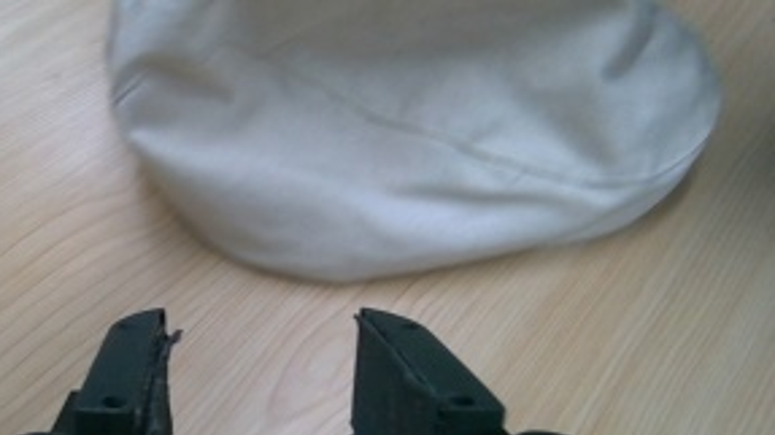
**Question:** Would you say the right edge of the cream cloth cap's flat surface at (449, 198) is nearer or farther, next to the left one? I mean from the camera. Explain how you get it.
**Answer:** Normal (right, down, forward): x=0.37, y=-0.16, z=-0.92
Result: farther

